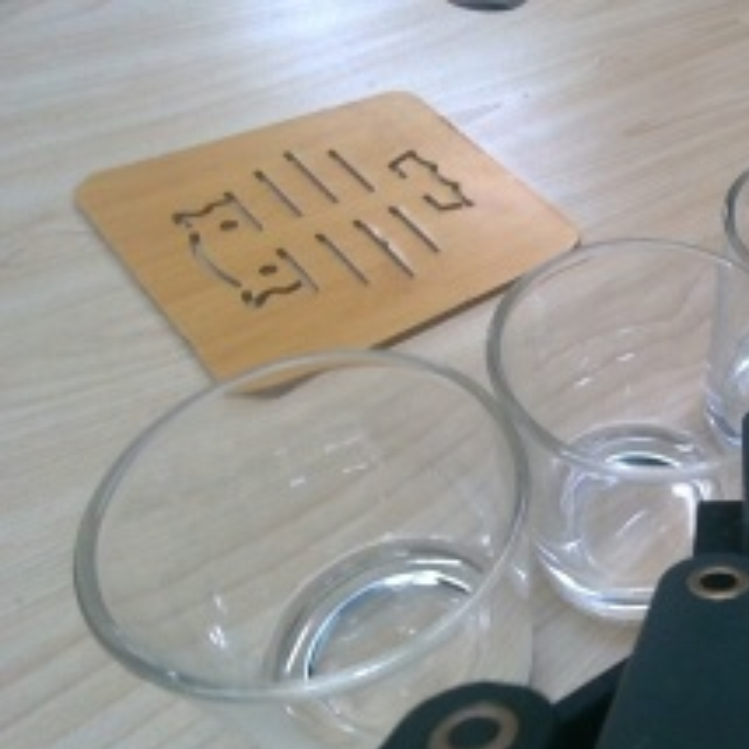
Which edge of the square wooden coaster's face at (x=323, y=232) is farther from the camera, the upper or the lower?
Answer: Upper
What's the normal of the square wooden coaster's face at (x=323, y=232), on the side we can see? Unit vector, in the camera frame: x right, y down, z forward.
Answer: (-0.18, -0.66, -0.73)
